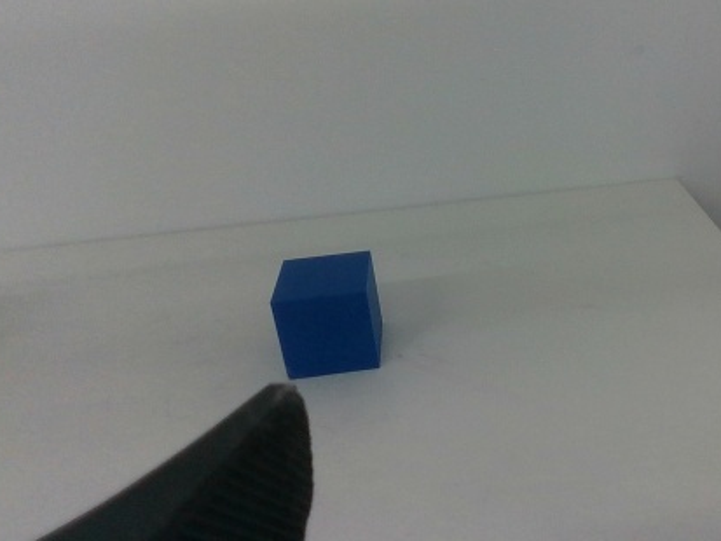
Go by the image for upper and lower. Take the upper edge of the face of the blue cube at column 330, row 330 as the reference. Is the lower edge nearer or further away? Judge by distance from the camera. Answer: further away
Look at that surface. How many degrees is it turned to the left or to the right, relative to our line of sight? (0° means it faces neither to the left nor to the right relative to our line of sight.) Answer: 2° left
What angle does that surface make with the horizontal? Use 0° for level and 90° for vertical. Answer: 88°
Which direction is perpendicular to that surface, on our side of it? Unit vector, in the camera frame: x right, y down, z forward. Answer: [0.00, 0.49, -0.87]
